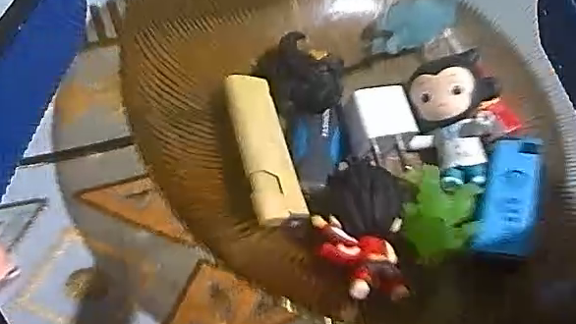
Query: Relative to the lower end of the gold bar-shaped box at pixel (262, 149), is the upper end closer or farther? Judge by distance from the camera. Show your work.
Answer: Ends: upper (240, 72); lower (286, 224)
Axis, lower to upper (right, down, forward): x=-0.26, y=-0.86, z=0.43
Result: farther
